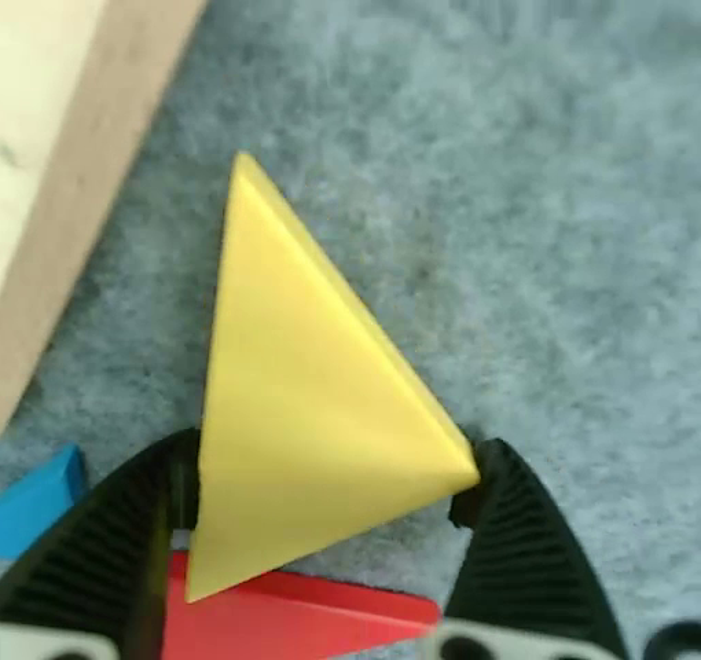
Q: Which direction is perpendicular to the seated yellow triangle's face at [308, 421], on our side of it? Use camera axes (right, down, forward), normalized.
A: (0.03, 0.55, -0.84)
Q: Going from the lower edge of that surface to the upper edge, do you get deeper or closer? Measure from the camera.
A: Closer
